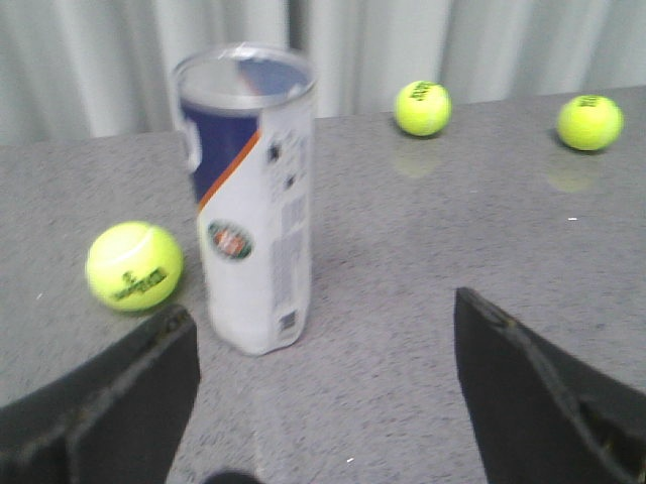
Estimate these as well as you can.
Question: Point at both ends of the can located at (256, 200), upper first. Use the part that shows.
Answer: (248, 42) and (263, 354)

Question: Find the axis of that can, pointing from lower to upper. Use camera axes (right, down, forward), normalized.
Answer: (0.05, -0.73, -0.68)

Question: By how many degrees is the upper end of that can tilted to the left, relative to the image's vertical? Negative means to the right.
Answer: 3

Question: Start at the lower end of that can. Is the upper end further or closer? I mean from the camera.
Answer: closer

